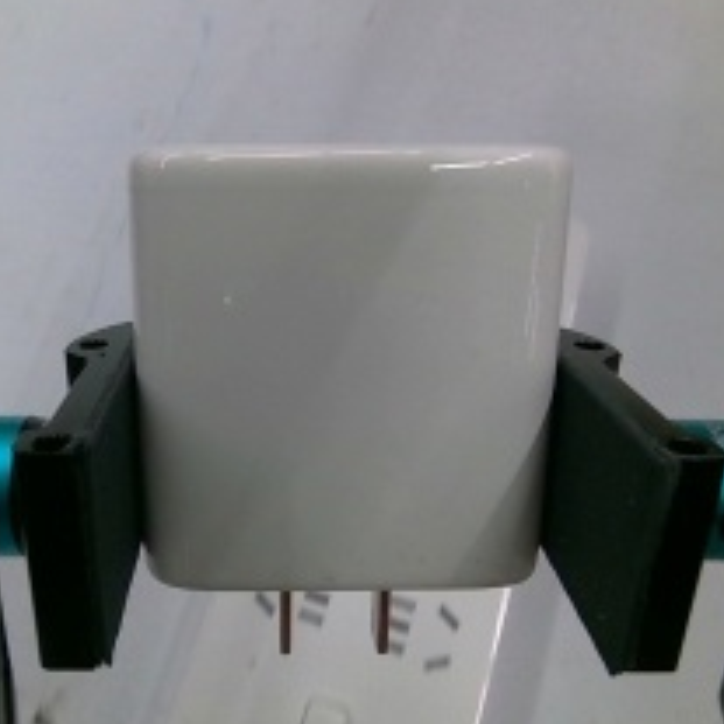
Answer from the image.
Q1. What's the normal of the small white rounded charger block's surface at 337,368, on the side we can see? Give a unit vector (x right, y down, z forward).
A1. (0.09, 0.22, -0.97)

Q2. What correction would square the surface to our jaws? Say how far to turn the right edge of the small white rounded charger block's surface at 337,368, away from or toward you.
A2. turn it 2° away from me

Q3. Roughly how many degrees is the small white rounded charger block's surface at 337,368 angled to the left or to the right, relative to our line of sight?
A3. 4° right

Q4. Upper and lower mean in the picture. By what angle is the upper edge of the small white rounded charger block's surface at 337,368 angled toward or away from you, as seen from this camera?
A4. 13° toward

